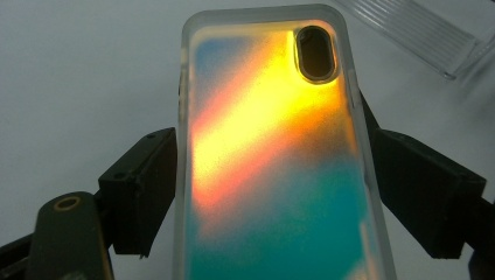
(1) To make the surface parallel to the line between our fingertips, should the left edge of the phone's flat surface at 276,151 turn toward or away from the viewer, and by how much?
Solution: turn it 4 degrees toward the viewer
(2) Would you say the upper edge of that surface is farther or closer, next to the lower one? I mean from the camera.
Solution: farther
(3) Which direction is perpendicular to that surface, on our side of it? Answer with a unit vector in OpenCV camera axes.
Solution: x=-0.07, y=-0.23, z=-0.97
